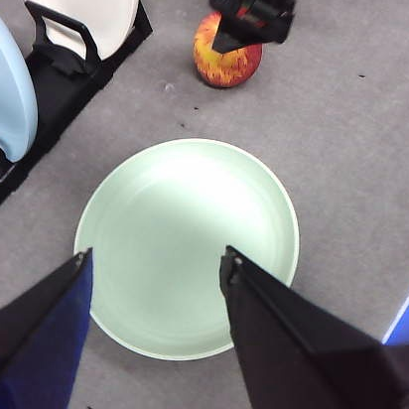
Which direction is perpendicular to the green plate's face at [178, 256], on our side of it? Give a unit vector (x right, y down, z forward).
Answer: x=-0.19, y=-0.39, z=-0.90
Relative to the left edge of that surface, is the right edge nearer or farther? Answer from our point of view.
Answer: Nearer
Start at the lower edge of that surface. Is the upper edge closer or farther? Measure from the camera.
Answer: Farther
